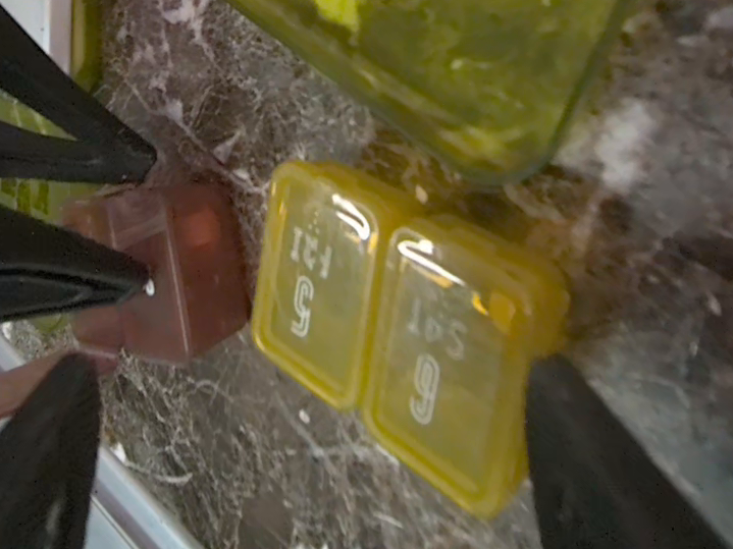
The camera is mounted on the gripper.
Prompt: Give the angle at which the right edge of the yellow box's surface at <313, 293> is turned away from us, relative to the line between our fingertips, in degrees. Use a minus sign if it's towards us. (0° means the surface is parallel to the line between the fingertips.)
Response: -40

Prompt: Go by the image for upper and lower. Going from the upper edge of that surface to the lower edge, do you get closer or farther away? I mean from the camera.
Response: Farther away

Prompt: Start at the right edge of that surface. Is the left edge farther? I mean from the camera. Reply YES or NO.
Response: YES

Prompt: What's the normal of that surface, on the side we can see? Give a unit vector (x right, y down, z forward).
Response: x=-0.59, y=0.28, z=-0.76

